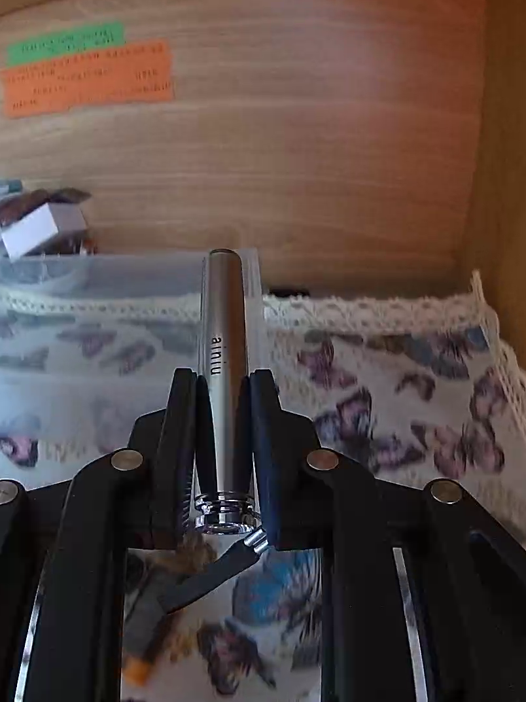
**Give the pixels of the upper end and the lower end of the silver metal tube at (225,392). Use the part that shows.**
(223,250) and (227,533)

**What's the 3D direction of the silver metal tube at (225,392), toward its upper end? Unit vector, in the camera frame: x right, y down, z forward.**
x=-0.07, y=-0.82, z=0.57

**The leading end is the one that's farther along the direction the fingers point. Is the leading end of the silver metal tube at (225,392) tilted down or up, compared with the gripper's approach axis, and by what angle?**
Up by 31°.

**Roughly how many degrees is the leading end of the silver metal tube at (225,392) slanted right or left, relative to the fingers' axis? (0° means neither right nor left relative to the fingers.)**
0°.

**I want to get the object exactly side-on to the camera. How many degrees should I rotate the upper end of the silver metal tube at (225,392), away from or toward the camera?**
Turn it toward the camera by 33°.

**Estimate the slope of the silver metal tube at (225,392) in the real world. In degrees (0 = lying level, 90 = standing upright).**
14°.

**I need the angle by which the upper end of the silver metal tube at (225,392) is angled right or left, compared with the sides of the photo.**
Left by 1°.

